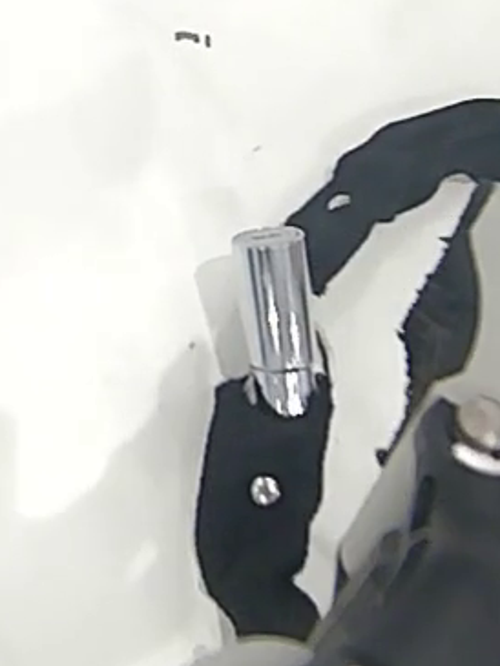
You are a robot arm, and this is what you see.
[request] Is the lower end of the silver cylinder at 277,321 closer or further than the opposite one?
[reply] Further.
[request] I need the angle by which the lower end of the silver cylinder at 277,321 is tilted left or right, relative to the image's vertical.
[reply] 5 deg right.
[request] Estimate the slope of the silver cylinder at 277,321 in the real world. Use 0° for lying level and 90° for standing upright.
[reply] 21 deg.
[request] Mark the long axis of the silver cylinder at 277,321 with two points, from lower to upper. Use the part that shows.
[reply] 287,416 and 268,228
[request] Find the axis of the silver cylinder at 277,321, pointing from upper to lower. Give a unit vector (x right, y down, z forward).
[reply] [0.07, 0.96, 0.26]
